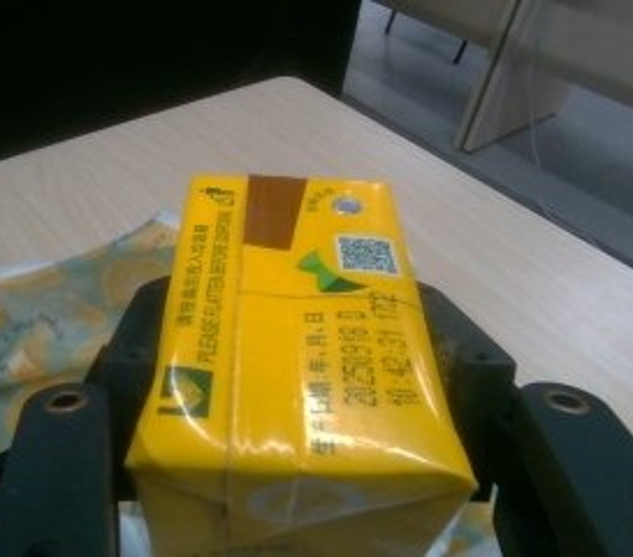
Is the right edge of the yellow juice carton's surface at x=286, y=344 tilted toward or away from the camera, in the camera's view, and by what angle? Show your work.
Normal (right, down, forward): x=0.13, y=-0.68, z=-0.72
Result: Away from the camera by 6°.
